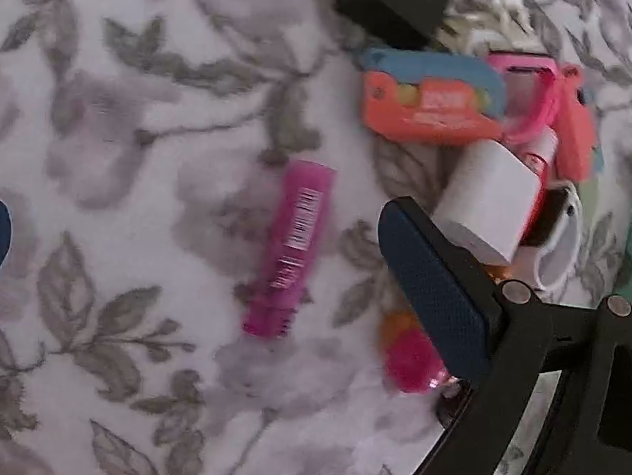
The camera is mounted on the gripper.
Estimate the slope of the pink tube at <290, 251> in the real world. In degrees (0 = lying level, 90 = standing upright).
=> 0 degrees
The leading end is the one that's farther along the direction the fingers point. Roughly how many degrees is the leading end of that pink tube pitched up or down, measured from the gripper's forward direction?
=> up by 56 degrees
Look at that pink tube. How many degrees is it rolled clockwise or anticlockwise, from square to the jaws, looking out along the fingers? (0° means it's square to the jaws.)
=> clockwise by 20 degrees
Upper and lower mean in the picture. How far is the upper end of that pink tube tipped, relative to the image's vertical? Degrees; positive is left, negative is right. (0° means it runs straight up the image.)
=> -16
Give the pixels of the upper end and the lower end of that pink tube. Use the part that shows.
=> <314, 161> and <262, 339>
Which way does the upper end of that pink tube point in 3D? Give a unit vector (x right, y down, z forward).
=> (0.24, -0.97, 0.03)
